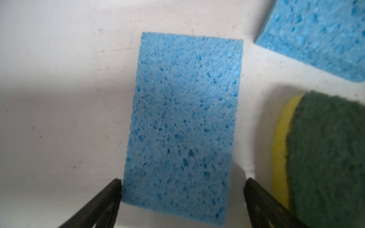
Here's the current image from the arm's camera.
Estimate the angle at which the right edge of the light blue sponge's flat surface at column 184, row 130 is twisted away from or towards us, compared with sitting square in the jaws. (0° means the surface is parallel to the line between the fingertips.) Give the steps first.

Normal (right, down, forward): (-0.09, -0.04, -1.00)
Line between the fingertips: (1.00, 0.00, 0.02)
Result: 6° towards

